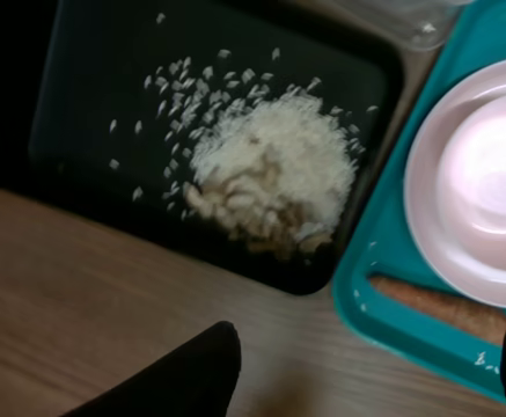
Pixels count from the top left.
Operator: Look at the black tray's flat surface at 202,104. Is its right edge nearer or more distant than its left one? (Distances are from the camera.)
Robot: nearer
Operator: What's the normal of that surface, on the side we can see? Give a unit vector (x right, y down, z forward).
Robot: (-0.31, 0.16, -0.94)
